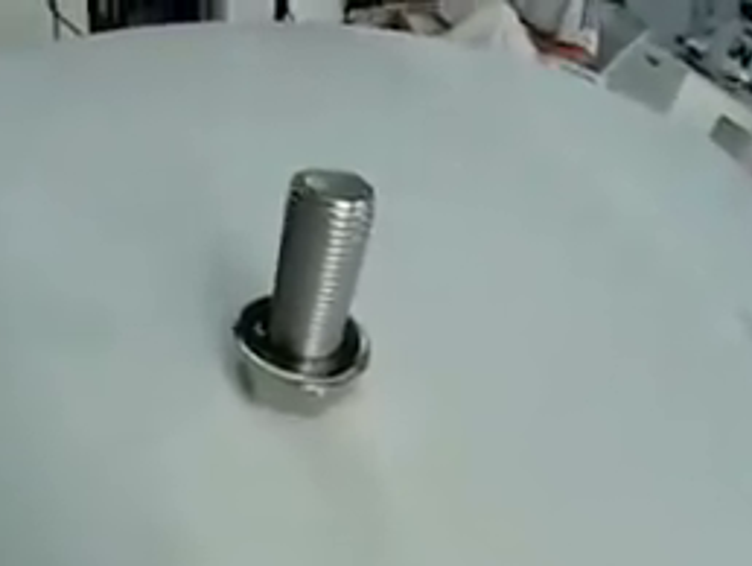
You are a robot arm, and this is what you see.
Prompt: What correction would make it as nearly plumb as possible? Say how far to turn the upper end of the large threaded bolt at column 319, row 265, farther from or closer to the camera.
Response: Turn it closer to the camera by 3 degrees.

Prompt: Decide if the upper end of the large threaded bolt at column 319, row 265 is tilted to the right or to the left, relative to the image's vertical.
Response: Right.

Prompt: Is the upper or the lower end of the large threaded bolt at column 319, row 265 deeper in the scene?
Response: Lower.

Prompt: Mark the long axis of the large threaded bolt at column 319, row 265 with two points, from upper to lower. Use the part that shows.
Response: column 336, row 170 and column 300, row 361

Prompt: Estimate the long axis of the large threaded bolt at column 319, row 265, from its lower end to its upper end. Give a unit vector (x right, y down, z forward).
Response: x=0.24, y=-0.82, z=-0.53

